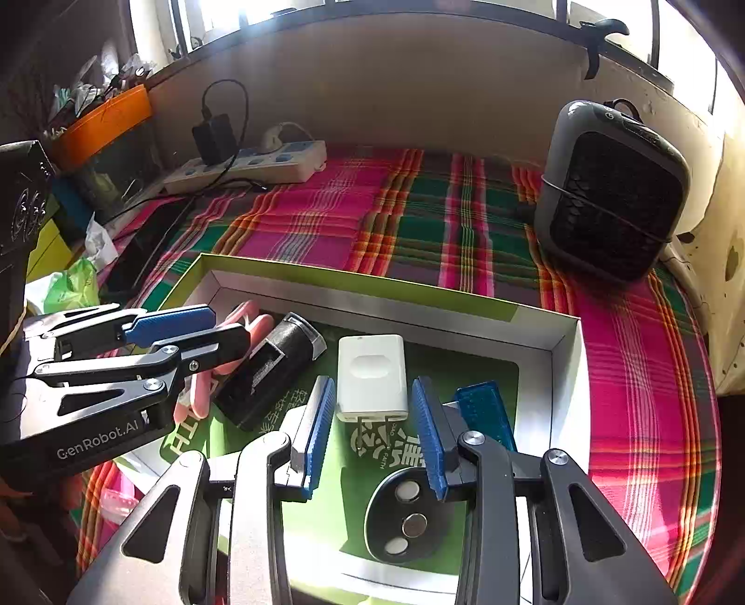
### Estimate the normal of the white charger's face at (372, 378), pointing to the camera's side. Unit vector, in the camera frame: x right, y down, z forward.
[-0.07, -0.58, -0.81]

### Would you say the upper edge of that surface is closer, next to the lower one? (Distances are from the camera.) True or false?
False

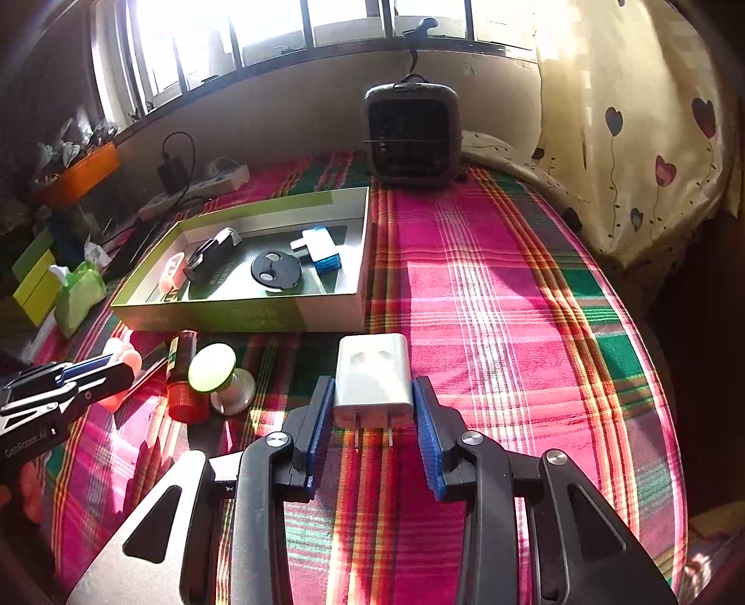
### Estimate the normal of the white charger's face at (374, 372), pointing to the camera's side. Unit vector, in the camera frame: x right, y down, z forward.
[-0.03, -0.71, -0.71]

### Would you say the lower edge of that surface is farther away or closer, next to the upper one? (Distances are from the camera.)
Closer

